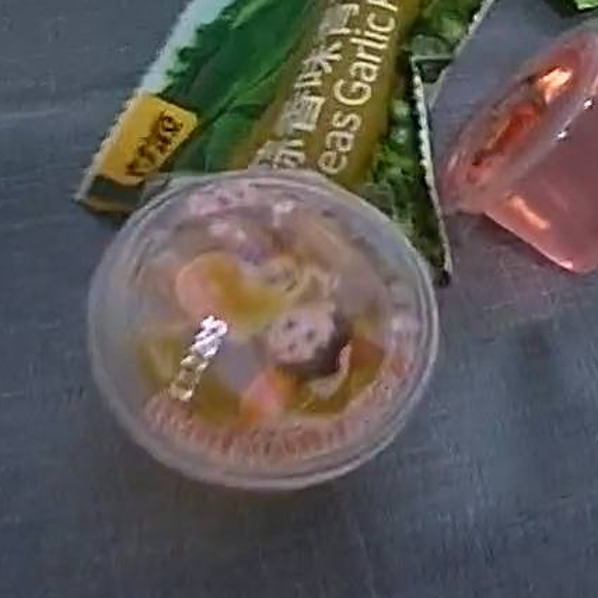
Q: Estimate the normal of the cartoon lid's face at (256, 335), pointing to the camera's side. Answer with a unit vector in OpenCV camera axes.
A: (0.06, -0.40, -0.91)
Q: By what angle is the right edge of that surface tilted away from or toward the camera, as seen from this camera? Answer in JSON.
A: {"direction": "away", "degrees": 1}
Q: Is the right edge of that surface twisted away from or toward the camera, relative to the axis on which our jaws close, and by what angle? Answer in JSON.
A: {"direction": "away", "degrees": 2}
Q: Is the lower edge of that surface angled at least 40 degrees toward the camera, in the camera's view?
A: No.
